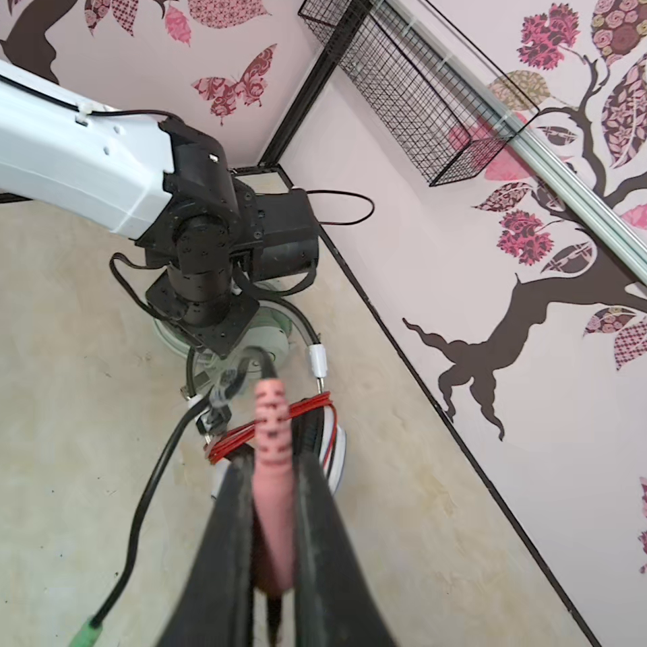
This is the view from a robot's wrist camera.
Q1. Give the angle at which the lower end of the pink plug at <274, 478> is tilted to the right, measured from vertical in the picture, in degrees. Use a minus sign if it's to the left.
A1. 1

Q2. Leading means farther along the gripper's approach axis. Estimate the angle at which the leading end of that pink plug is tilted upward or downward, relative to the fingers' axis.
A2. 45° upward.

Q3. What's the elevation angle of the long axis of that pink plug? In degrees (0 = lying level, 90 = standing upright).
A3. 23°.

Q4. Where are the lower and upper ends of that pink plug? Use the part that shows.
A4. <277, 596> and <271, 379>

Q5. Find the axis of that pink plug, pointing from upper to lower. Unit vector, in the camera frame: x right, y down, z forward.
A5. x=0.05, y=0.99, z=-0.11

